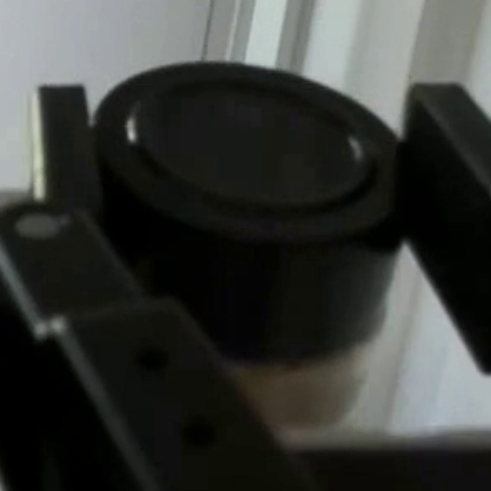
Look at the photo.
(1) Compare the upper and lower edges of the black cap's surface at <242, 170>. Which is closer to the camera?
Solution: lower
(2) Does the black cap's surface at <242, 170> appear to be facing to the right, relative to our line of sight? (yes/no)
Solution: yes
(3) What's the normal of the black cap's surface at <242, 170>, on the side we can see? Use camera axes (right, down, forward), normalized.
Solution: x=0.20, y=-0.81, z=-0.54
